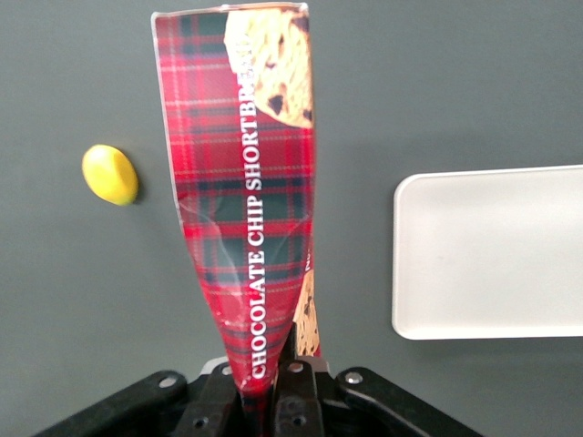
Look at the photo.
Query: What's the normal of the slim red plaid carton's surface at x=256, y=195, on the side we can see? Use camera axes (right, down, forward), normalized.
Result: (0.07, 0.08, -0.99)
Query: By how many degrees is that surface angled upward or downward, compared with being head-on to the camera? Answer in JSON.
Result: {"direction": "down", "degrees": 1}
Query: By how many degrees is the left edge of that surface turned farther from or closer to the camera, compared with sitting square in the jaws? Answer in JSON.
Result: {"direction": "closer", "degrees": 4}
